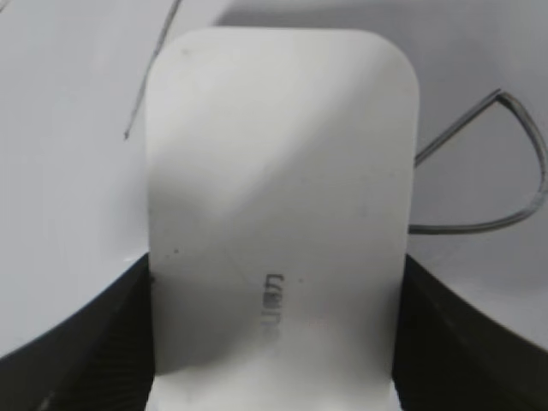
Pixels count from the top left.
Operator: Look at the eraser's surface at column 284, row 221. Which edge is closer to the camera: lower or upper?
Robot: The upper edge
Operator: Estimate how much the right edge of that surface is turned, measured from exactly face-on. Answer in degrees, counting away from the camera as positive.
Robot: 0
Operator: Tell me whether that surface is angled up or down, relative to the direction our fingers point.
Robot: Up
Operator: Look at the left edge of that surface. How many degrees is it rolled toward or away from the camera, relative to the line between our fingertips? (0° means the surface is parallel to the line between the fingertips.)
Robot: 3° away from the camera
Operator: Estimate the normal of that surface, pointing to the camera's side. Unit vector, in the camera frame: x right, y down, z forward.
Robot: [-0.03, 0.20, -0.98]
